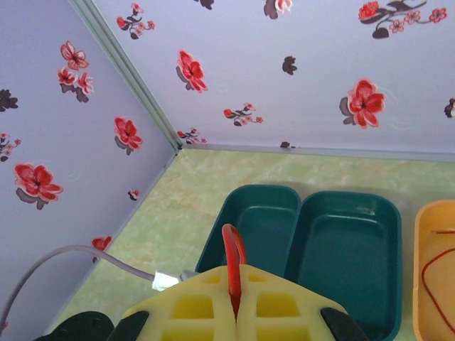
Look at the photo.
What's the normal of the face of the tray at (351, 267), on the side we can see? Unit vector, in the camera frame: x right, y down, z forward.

[-0.38, -0.66, -0.65]

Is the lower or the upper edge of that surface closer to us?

lower

